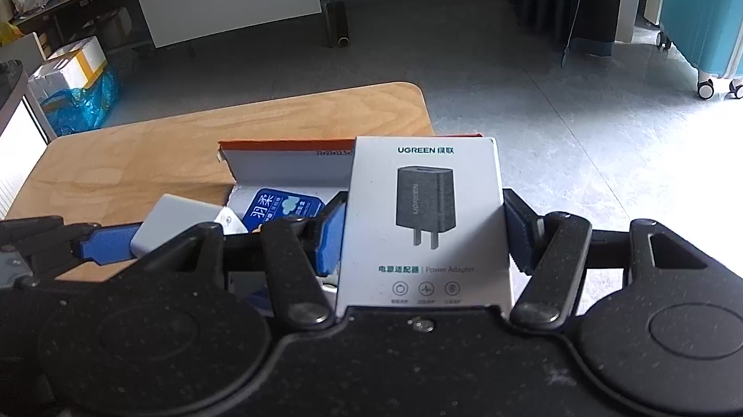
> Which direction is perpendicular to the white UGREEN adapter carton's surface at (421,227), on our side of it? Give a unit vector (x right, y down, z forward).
[-0.12, -0.49, -0.86]
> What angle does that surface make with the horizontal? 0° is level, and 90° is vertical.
8°
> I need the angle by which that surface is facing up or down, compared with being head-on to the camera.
up by 26°
